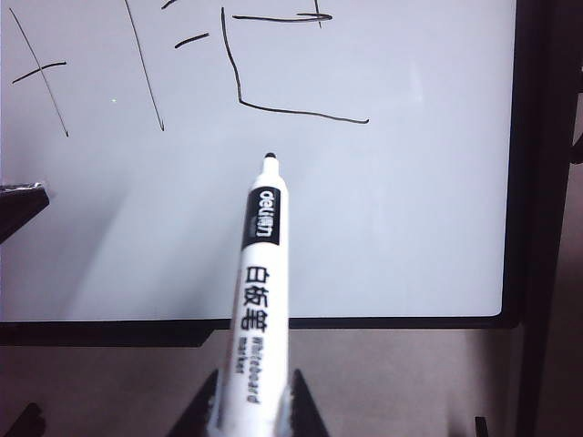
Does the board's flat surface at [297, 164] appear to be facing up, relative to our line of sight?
nope
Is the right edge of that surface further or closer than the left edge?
closer
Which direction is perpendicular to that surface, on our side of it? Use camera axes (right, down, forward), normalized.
(-0.18, 0.55, -0.82)
